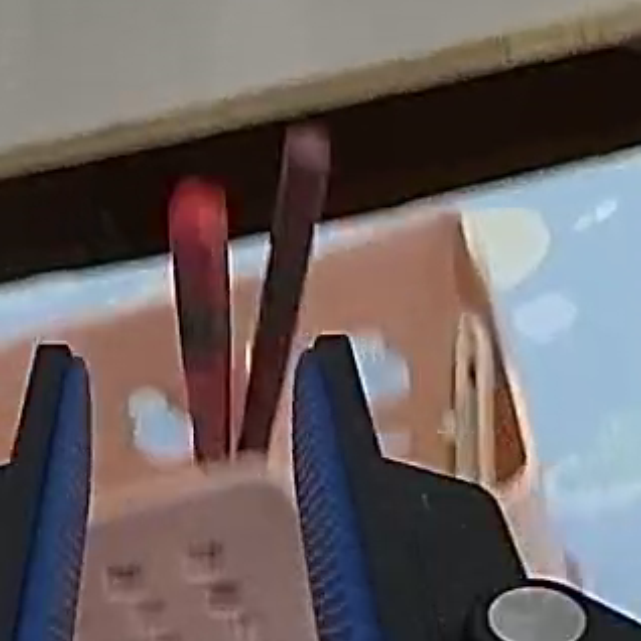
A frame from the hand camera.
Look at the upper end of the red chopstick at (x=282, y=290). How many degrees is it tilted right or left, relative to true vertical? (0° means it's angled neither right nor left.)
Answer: right by 25 deg
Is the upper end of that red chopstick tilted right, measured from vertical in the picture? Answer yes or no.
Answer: yes
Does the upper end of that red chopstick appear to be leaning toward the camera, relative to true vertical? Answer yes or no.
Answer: yes
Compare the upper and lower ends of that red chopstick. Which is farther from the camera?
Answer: the lower end
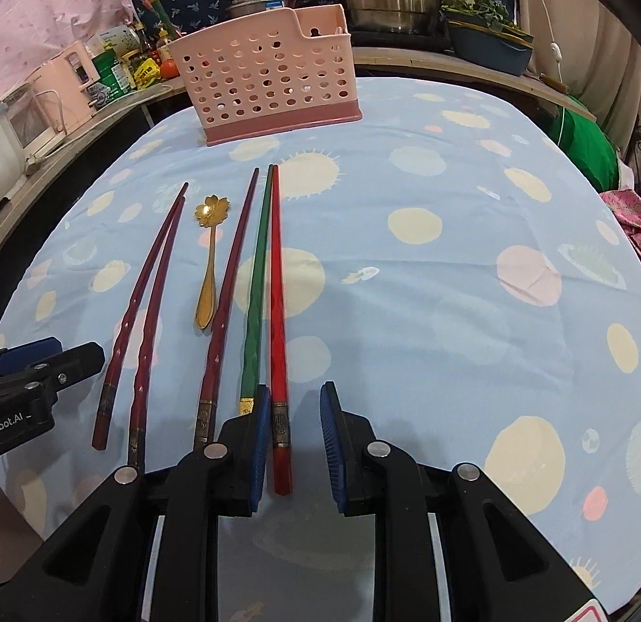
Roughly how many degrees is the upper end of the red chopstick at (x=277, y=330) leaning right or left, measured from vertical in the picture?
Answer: left by 1 deg
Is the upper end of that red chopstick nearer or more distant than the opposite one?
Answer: more distant
